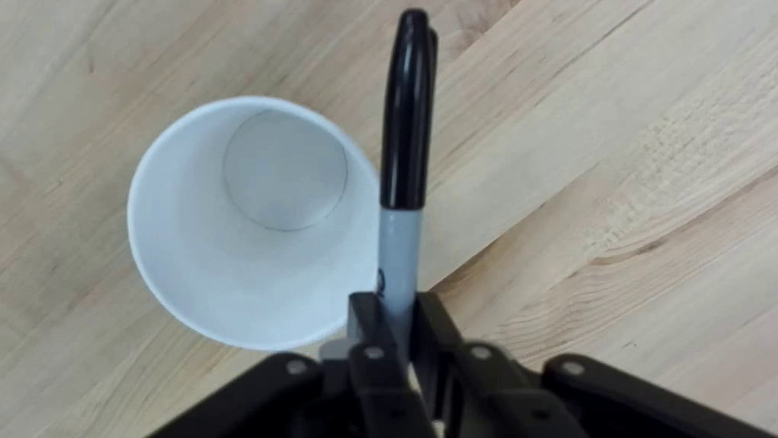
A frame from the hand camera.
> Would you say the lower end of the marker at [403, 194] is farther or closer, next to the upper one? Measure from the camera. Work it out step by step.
Ends: lower [394, 362]; upper [414, 10]
Axis, upper to lower (right, down, forward): (-0.04, 0.98, 0.18)
Result: farther
